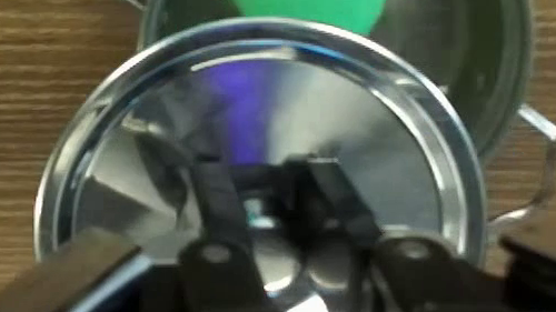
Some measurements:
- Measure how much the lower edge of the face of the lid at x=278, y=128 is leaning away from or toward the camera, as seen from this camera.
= 15 deg away
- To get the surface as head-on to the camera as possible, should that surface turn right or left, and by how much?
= Turn it 6 deg left
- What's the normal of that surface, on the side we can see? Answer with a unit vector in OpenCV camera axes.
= (0.10, 0.29, -0.95)
